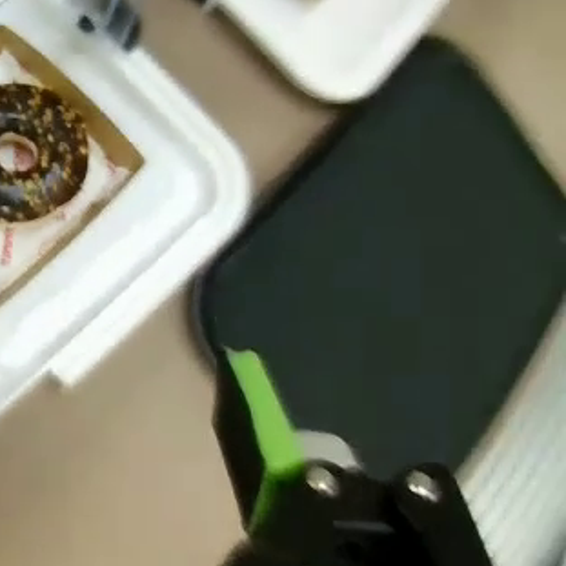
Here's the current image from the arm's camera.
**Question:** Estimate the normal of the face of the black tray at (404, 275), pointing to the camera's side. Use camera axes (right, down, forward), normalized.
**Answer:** (0.44, -0.10, -0.89)

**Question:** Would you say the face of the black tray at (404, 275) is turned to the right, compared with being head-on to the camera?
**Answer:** Yep.

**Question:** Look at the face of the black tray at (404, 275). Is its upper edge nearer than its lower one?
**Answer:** Nope.

